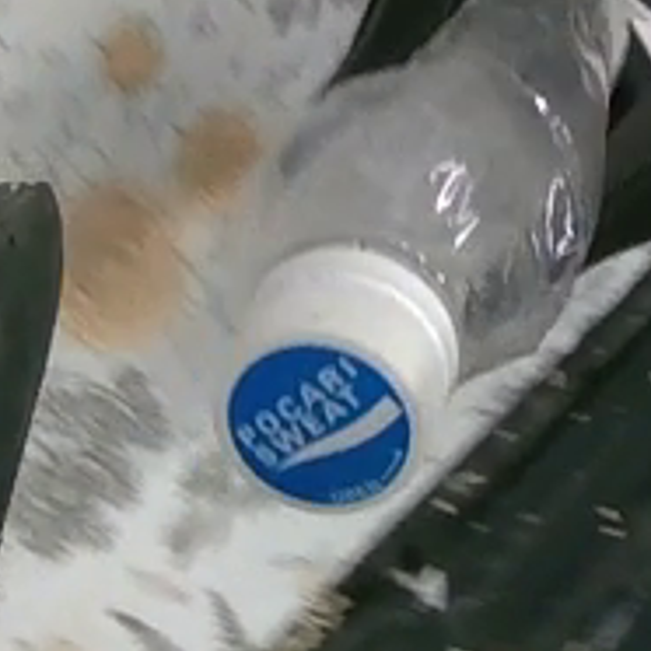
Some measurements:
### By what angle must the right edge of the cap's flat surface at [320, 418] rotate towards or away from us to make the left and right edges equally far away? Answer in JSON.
{"turn": "away", "degrees": 15}

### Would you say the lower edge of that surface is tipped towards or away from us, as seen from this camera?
away

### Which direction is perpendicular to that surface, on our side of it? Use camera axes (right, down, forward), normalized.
[-0.22, 0.48, -0.85]

